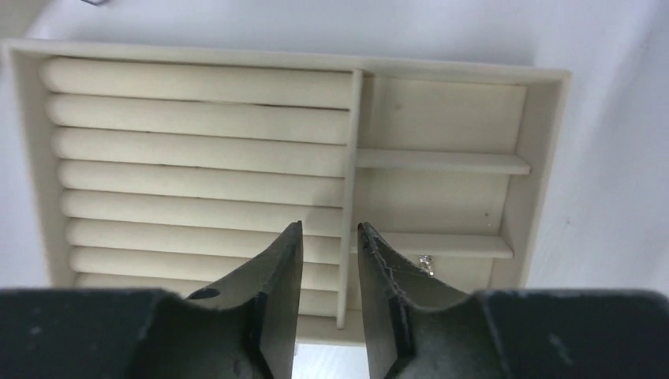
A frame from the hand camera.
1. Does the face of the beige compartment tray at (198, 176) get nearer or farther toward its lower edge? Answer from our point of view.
Farther
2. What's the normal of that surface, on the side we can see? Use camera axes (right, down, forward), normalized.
x=-0.03, y=0.27, z=-0.96
